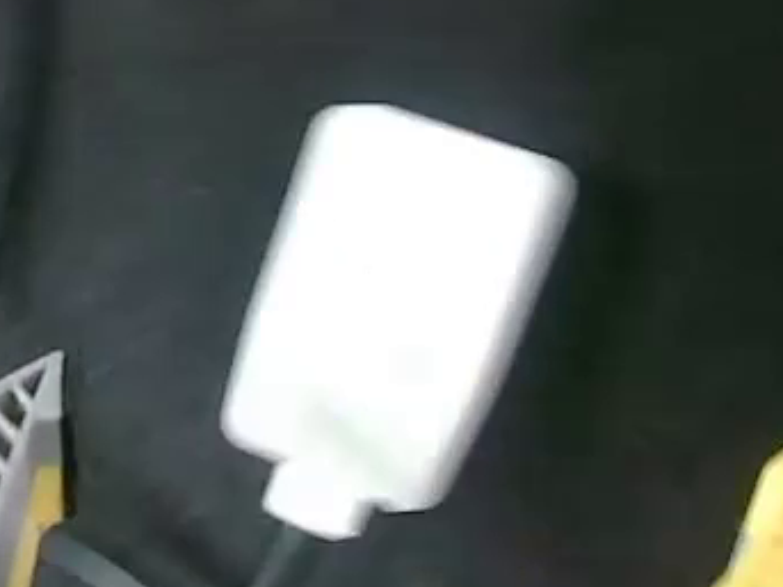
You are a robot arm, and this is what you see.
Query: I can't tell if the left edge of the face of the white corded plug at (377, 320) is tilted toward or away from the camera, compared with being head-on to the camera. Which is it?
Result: away
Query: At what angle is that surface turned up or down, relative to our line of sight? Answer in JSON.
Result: {"direction": "up", "degrees": 1}
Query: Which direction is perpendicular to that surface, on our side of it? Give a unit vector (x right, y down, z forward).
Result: x=-0.20, y=-0.05, z=-0.98
